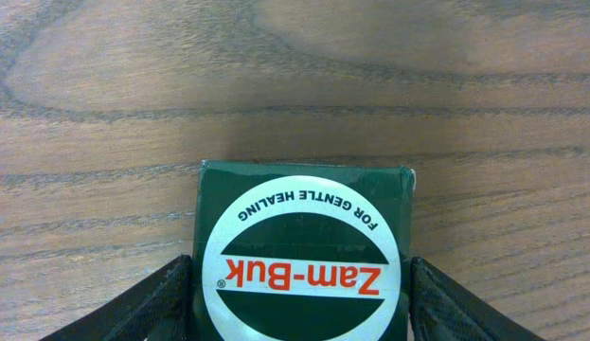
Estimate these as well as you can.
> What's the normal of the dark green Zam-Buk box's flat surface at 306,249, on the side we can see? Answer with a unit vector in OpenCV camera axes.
[-0.02, -0.09, -1.00]
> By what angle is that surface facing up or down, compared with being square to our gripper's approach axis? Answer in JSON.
{"direction": "up", "degrees": 30}
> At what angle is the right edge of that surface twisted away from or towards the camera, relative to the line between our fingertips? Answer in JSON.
{"direction": "none", "degrees": 0}
